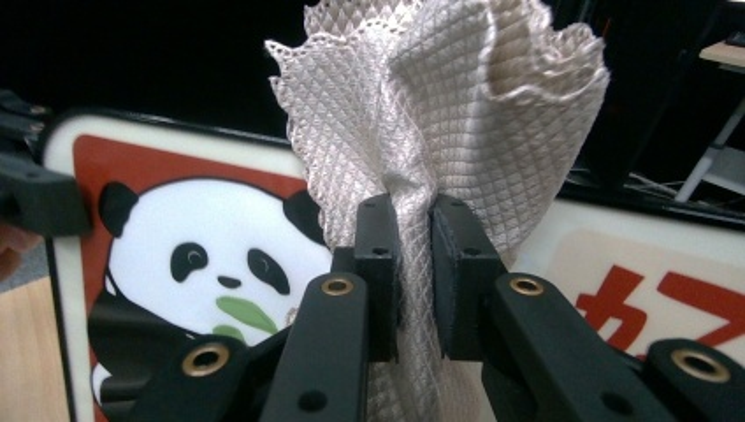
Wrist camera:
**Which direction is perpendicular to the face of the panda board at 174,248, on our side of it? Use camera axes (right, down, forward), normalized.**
[-0.18, 0.28, -0.94]

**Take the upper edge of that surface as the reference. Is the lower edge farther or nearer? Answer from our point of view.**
farther

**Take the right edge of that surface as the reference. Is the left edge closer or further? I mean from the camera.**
further

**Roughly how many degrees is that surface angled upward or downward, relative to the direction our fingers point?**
1° up

